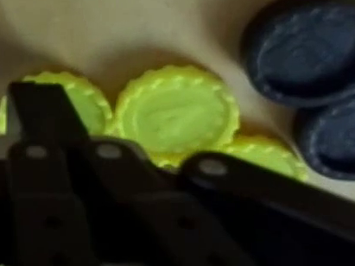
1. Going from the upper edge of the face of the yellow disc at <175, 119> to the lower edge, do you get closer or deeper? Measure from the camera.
deeper
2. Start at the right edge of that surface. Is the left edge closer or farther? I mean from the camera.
closer
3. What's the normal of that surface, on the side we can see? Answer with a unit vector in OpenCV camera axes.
[0.18, 0.61, -0.77]
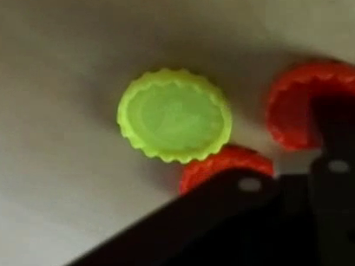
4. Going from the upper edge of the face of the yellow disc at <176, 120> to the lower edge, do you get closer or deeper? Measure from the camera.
deeper
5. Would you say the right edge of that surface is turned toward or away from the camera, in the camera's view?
toward
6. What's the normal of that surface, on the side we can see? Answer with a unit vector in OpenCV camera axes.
[-0.12, 0.70, -0.70]
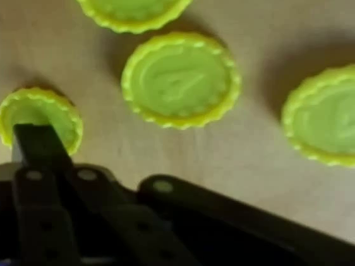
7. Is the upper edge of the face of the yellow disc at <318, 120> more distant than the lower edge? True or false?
false
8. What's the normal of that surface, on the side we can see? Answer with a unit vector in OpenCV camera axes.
[0.02, 0.58, -0.81]
